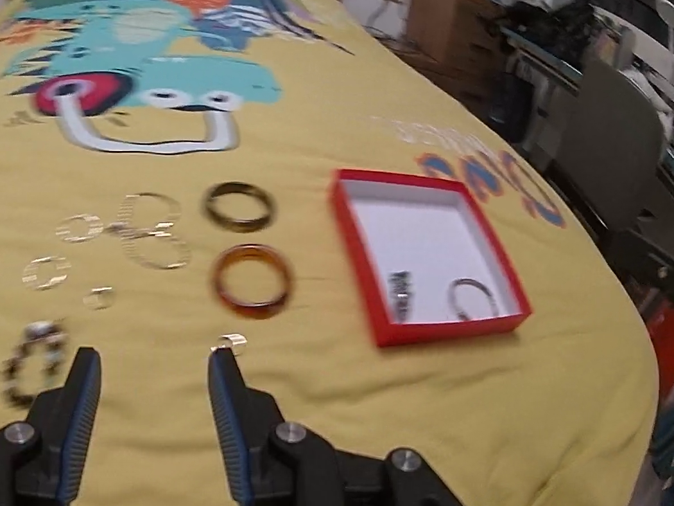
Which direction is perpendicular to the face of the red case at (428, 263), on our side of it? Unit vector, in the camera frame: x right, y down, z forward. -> x=0.31, y=-0.66, z=-0.68
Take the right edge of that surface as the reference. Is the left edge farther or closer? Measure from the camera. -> Closer.
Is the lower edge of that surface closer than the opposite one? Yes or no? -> Yes.
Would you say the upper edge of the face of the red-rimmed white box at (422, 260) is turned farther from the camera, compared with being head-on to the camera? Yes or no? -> Yes.
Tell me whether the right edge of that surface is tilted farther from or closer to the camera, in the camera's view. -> Farther from the camera.
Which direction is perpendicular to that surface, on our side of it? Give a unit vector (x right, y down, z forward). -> x=0.31, y=-0.66, z=-0.68
